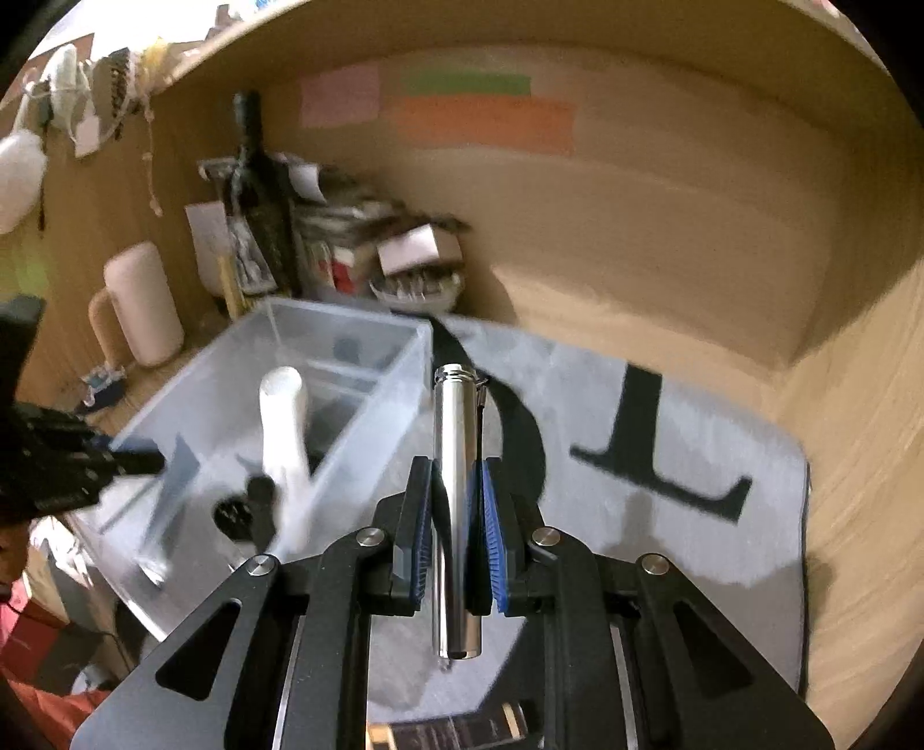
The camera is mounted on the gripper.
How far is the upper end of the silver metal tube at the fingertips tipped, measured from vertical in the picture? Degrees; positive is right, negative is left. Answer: 1
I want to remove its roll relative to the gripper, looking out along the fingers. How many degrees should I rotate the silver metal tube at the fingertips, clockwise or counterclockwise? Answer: Turn it counterclockwise by 1°
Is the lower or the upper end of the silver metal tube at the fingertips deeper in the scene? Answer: Upper
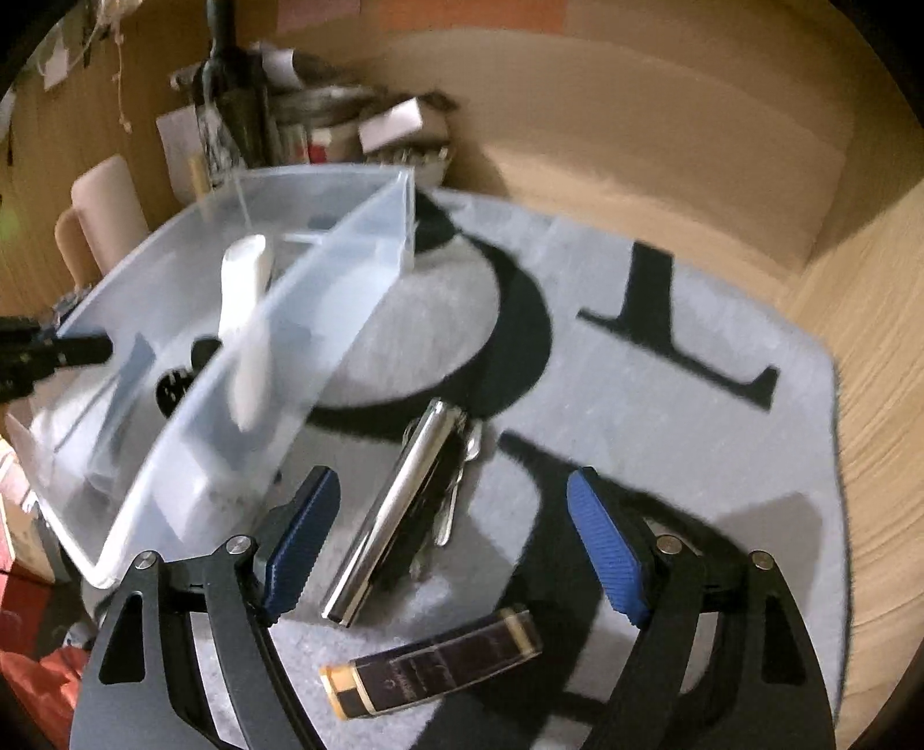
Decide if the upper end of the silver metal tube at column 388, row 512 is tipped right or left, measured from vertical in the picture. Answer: Right
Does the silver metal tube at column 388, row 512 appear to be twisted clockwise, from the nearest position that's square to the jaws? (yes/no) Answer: Yes
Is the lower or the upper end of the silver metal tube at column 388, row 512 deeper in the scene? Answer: Upper
